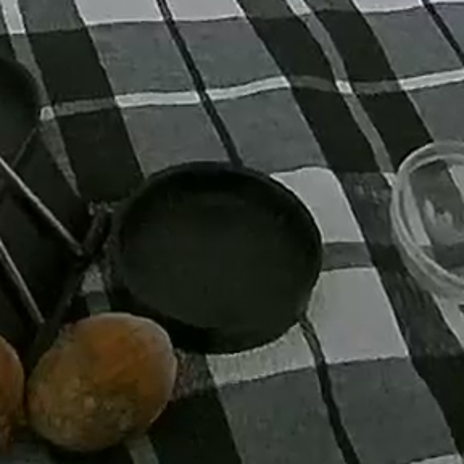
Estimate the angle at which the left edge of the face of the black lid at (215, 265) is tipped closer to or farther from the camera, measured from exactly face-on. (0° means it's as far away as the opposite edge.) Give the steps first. Normal (right, down, forward): (0.23, -0.61, -0.76)
Result: closer by 16 deg
